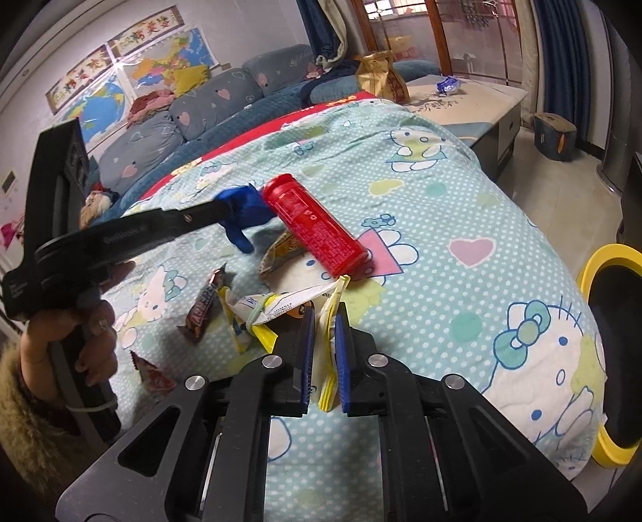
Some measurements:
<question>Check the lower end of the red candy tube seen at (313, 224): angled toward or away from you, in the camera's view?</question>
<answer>Toward</answer>
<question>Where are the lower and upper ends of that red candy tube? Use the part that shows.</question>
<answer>(353, 271) and (272, 178)</answer>
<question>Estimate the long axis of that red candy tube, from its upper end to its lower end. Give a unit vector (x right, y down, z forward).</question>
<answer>(0.62, 0.74, -0.26)</answer>
